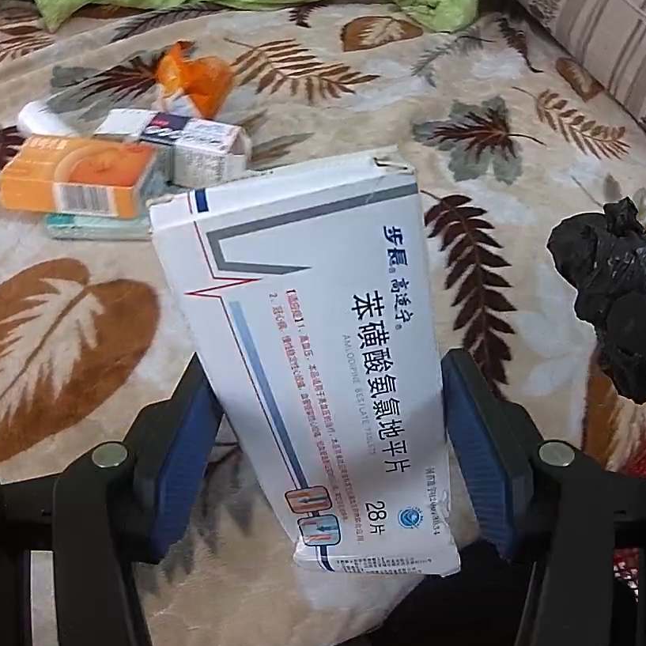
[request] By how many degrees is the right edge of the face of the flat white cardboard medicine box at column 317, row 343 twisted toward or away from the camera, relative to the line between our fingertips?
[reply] away by 5°
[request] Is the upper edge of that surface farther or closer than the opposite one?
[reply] closer
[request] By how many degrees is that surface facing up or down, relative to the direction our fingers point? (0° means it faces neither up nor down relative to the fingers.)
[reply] down by 7°
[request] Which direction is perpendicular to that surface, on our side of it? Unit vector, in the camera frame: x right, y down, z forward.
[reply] x=0.07, y=0.54, z=-0.84
